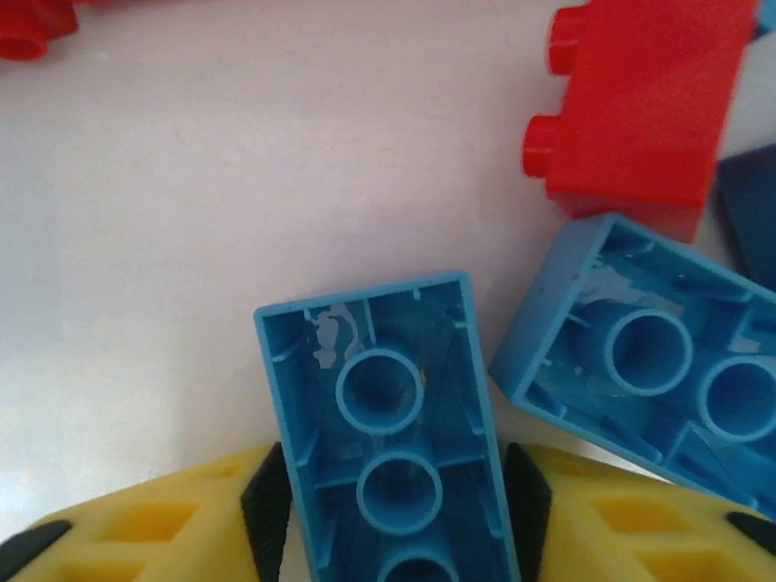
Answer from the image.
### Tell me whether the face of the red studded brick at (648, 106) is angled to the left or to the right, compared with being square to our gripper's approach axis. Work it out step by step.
Normal (right, down, forward): x=-0.38, y=0.07, z=-0.92
Fingers: x=0.01, y=-0.43, z=0.90
Result: left

